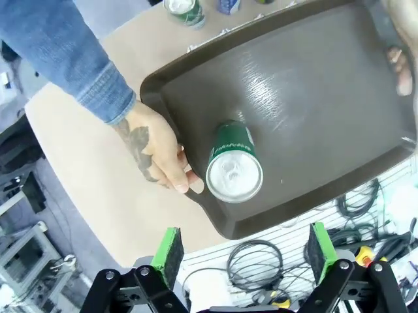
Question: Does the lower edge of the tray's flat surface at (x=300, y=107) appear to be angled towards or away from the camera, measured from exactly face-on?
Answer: away

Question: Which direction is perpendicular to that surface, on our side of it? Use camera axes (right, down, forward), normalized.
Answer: (-0.08, 0.35, -0.93)

